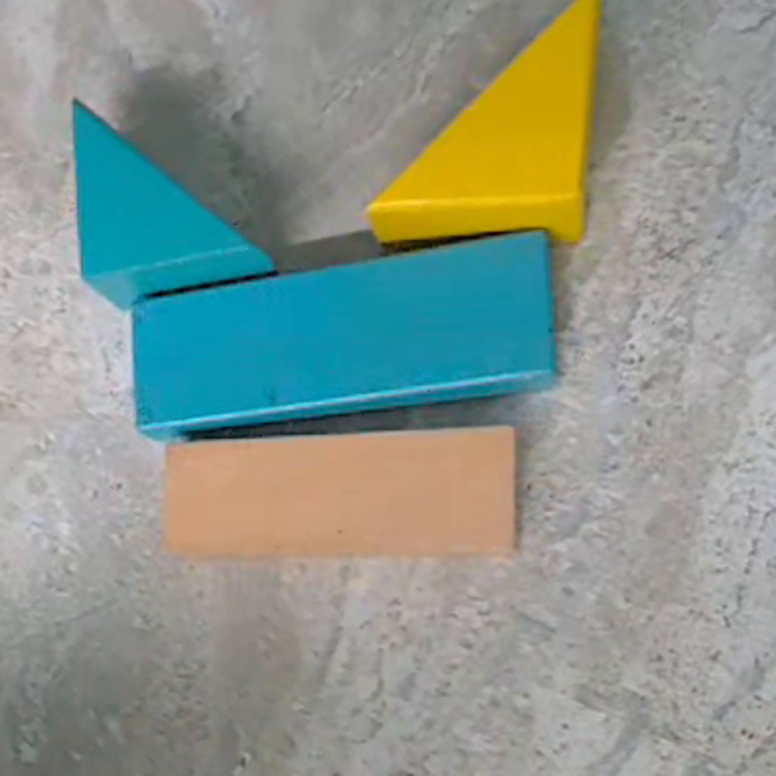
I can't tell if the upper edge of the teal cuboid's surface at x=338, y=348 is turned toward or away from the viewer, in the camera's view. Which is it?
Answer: away from the viewer
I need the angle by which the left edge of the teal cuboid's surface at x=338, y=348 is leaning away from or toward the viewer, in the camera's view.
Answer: away from the viewer by 5°
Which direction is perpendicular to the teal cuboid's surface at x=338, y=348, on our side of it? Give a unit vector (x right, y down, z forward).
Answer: (-0.06, -0.23, -0.97)
